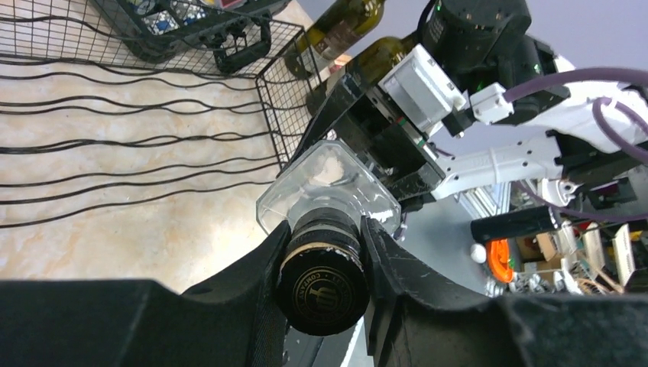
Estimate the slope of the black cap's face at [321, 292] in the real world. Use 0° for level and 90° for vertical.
49 degrees

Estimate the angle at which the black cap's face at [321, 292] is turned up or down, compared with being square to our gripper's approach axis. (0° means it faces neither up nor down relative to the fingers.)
40 degrees up

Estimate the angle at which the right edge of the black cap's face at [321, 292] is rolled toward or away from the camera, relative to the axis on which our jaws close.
1 degree toward

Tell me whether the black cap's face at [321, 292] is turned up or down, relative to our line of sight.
down

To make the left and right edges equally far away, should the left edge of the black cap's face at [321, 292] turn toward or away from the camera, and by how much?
turn it 2 degrees toward the camera

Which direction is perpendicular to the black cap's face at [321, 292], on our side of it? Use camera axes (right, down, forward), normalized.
x=-0.03, y=0.16, z=-0.99

